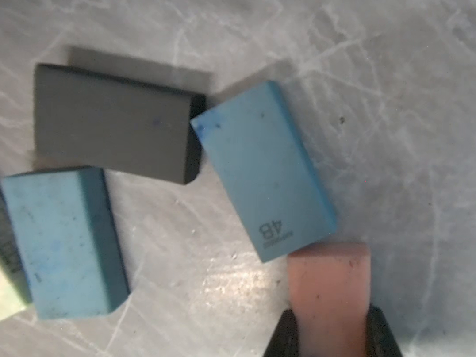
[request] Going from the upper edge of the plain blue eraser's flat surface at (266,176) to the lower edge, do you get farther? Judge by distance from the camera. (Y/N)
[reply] Y
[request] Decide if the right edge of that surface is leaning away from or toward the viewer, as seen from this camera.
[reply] Toward.
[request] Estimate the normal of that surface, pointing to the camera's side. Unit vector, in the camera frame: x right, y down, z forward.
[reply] [-0.34, 0.25, -0.91]
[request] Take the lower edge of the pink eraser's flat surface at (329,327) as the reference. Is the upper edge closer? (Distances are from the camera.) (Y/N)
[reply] Y
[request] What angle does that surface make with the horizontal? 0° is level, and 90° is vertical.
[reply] 2°.
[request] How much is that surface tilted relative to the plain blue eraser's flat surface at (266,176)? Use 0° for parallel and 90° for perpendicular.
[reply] 3°.
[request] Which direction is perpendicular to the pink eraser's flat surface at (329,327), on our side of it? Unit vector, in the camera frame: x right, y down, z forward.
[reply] [-0.34, 0.20, -0.92]
